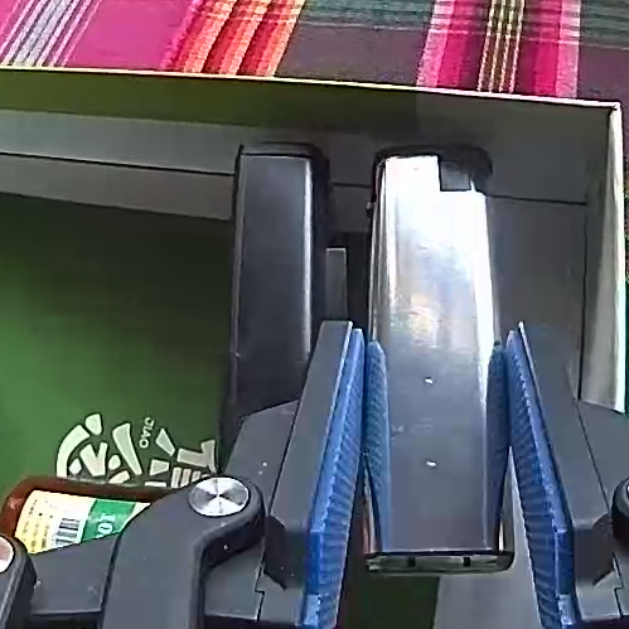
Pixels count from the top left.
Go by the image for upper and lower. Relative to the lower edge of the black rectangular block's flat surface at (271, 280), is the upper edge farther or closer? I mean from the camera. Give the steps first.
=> Normal (right, down, forward): (0.01, -0.38, -0.93)
Result: Farther.
